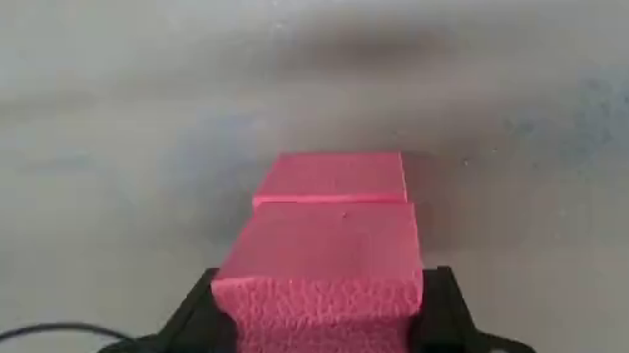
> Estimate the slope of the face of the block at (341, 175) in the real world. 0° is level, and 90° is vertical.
90°
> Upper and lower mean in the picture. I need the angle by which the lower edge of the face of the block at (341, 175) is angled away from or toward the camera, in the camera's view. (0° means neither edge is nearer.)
71° toward the camera
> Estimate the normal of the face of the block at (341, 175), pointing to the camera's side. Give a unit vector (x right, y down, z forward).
x=-0.06, y=-0.94, z=-0.32
